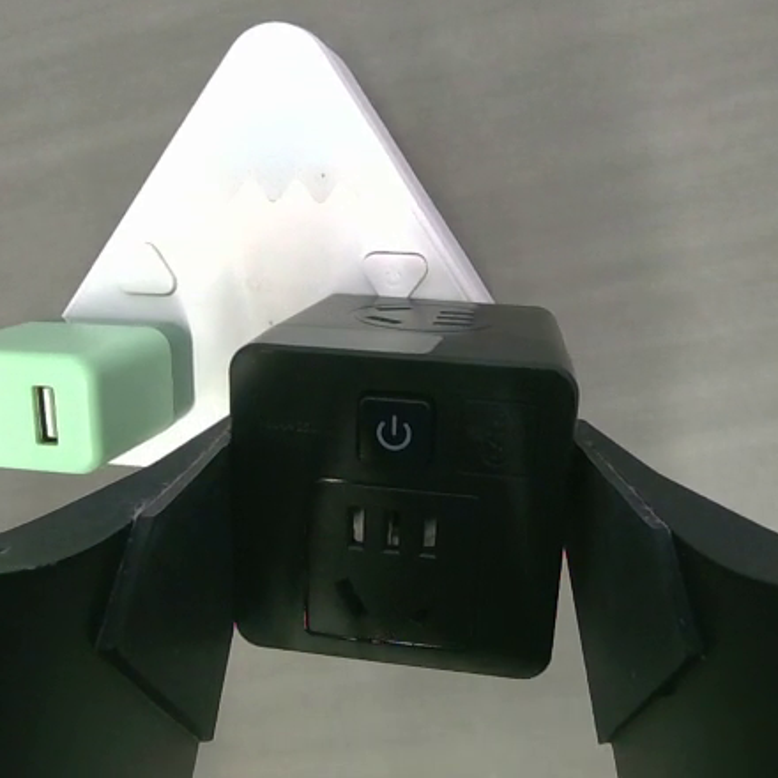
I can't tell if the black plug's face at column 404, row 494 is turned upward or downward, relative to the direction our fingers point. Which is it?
upward

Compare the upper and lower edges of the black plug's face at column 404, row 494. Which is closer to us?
the upper edge

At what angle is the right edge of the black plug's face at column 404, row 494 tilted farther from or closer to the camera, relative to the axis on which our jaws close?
8° closer to the camera

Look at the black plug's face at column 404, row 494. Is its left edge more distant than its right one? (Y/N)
Y

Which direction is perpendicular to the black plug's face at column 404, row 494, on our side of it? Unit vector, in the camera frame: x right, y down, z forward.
x=-0.19, y=0.14, z=-0.97

